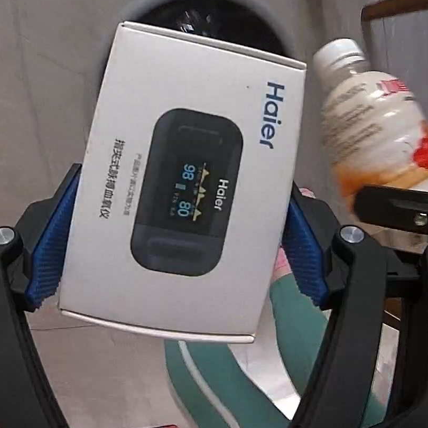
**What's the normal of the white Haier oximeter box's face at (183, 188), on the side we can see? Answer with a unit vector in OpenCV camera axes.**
(0.21, 0.16, -0.97)

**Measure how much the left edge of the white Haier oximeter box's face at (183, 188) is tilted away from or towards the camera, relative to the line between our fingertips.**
5 degrees towards

